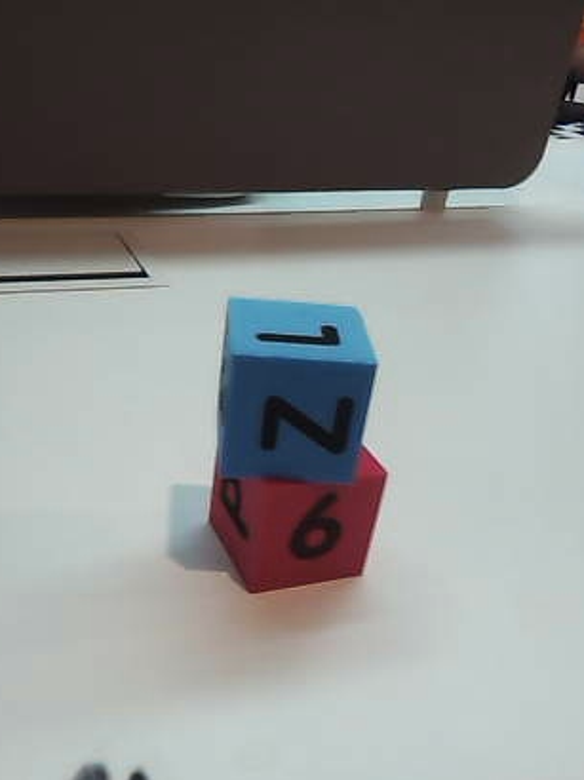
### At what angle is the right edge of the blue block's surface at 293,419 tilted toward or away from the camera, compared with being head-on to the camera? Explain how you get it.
Normal (right, down, forward): [0.07, 0.48, -0.87]
Result: 5 degrees away

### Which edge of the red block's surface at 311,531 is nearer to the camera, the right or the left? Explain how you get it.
Normal (right, down, forward): [0.39, 0.48, -0.79]
Result: left

